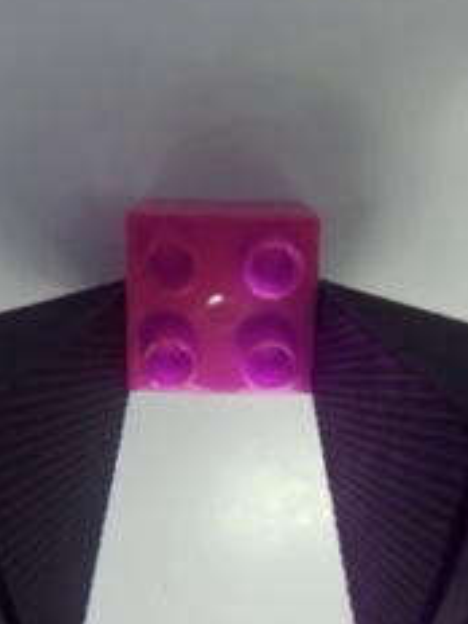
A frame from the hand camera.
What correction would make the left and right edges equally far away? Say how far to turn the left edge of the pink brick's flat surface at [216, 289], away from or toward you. turn it 2 degrees toward me
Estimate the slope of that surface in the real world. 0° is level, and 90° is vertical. 1 degree
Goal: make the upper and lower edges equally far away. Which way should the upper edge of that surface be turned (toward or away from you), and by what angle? turn it 15 degrees away from me
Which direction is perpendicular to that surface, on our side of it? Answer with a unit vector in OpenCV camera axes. [-0.01, 0.29, -0.96]
